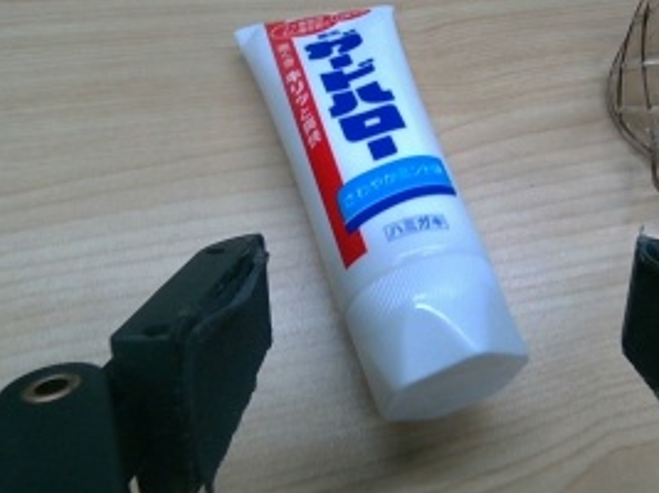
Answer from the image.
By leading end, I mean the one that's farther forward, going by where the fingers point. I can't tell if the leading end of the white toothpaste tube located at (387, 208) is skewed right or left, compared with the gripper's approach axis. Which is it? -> left
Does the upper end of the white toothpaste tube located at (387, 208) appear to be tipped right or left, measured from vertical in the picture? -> left
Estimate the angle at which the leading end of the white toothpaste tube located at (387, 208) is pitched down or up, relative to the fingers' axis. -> 36° up
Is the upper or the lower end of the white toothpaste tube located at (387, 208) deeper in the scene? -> upper
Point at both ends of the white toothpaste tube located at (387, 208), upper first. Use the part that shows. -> (310, 0) and (459, 406)
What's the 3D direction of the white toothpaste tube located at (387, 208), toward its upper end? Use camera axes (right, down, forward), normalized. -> [-0.21, -0.78, 0.59]
